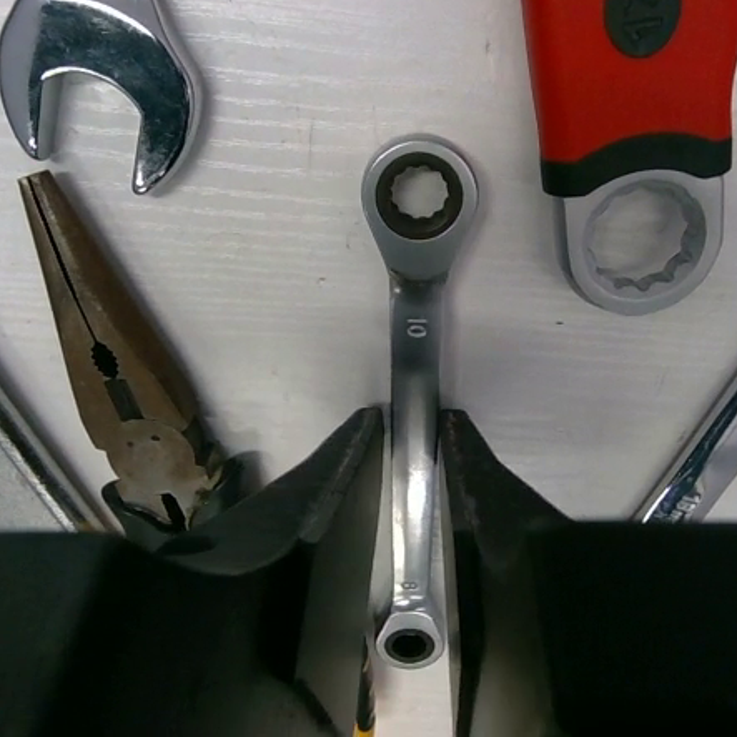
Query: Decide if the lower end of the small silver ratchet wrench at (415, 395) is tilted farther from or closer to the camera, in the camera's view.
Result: farther
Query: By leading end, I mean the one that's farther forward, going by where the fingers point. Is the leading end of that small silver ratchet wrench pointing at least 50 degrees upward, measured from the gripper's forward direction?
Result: yes
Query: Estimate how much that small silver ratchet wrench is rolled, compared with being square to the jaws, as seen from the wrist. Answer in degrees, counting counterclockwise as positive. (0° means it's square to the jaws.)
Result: -1
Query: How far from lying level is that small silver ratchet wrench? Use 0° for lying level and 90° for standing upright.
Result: 2 degrees
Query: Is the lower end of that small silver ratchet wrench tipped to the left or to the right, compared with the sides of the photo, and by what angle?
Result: 1 degree left
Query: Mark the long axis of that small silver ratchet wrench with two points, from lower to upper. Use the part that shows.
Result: (411, 668) and (419, 136)
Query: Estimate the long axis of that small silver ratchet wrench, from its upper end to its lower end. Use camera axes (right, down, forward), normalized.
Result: (0.02, 0.90, 0.44)
